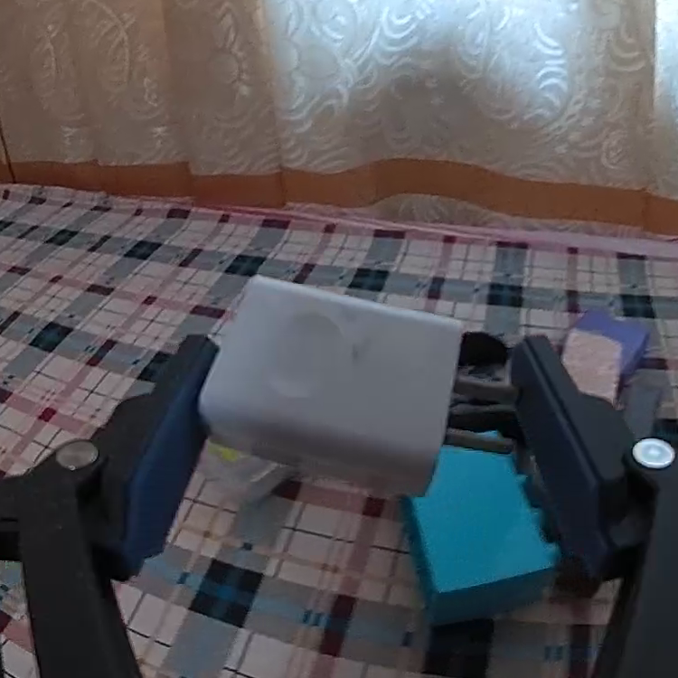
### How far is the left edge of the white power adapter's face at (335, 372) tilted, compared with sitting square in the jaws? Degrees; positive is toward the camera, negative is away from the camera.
2

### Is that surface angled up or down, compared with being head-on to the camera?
Up

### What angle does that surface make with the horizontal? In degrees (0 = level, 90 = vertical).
21°

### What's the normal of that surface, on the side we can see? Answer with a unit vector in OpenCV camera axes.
(0.01, -0.48, -0.87)

